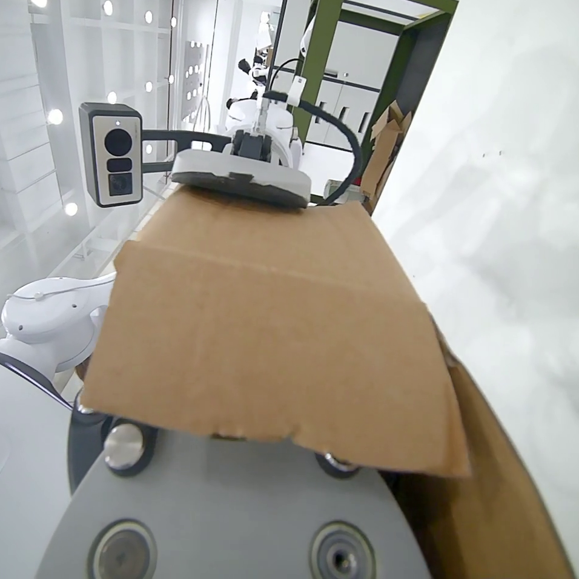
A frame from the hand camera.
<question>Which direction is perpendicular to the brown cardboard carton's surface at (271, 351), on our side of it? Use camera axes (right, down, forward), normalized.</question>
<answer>(0.21, -0.36, -0.91)</answer>
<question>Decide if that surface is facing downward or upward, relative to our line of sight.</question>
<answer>Up.</answer>
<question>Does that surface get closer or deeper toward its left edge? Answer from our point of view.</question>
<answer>Closer.</answer>
